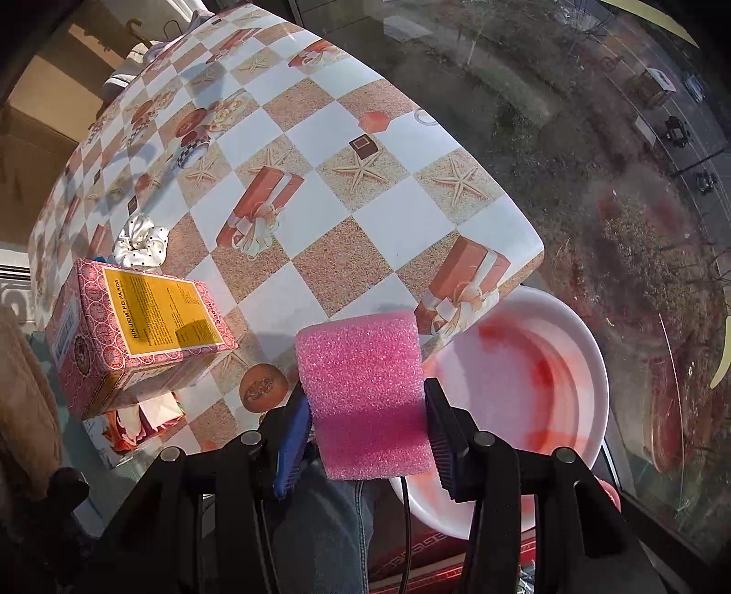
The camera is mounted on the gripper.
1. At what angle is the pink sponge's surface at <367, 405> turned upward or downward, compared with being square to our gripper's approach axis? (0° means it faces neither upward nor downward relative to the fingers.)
9° up
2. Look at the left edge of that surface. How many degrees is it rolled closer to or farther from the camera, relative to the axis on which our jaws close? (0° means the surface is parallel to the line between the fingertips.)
6° farther
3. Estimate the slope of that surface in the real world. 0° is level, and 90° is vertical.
6°
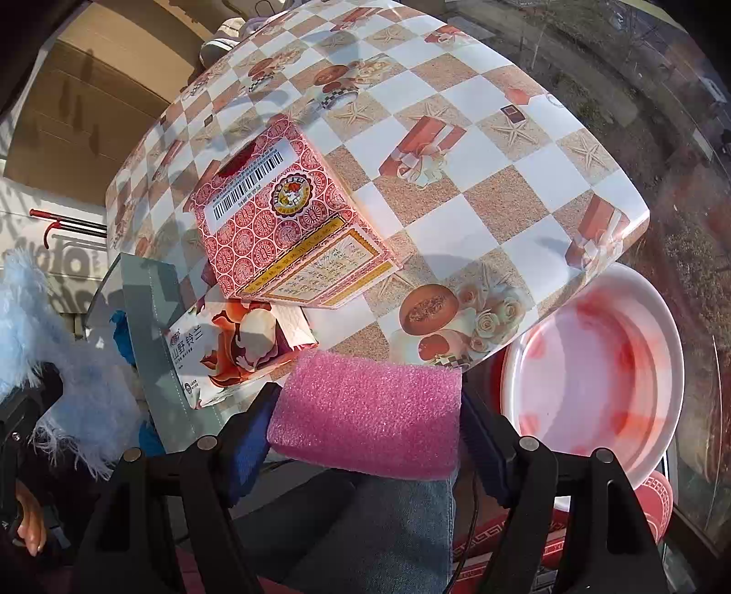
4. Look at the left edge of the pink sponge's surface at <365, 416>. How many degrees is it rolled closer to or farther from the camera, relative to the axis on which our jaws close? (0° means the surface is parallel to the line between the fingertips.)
2° farther
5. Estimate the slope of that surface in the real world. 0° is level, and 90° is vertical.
41°
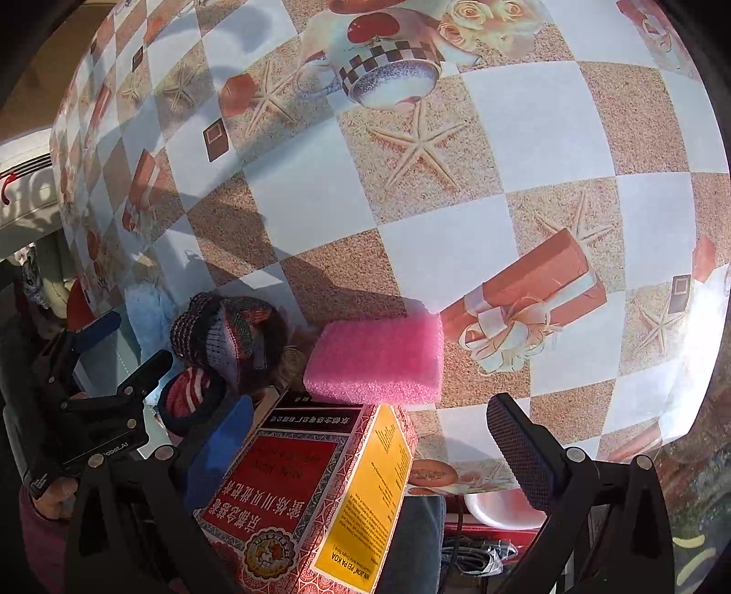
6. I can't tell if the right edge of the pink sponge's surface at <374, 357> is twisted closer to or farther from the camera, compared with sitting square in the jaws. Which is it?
closer
